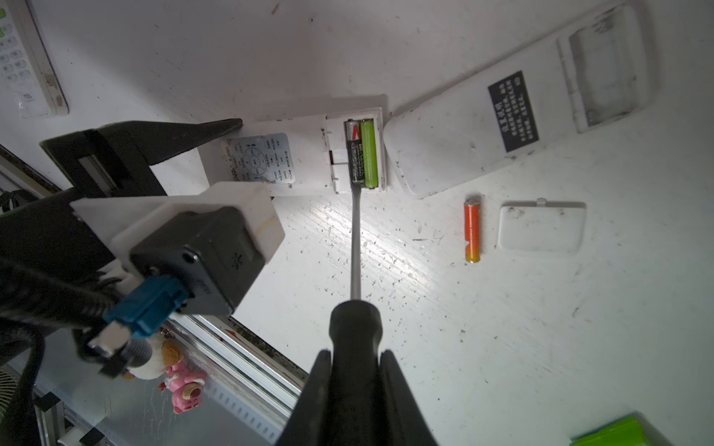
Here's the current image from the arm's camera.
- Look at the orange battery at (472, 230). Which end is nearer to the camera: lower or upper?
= Upper
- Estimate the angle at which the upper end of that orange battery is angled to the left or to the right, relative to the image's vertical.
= 3 degrees left
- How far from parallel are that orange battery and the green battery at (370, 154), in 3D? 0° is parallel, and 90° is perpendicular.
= 7 degrees
